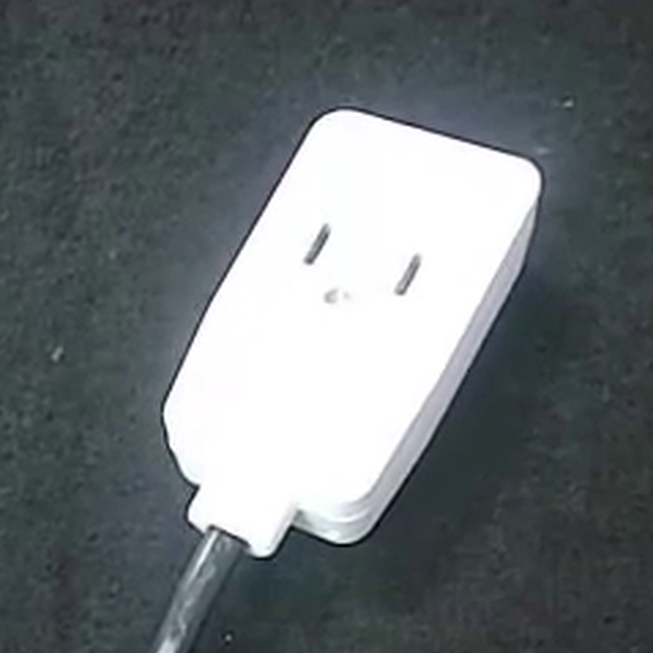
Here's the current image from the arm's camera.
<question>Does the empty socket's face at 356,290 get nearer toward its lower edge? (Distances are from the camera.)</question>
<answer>Yes.</answer>
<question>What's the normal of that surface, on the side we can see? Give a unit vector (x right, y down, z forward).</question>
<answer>[-0.03, -0.45, -0.89]</answer>
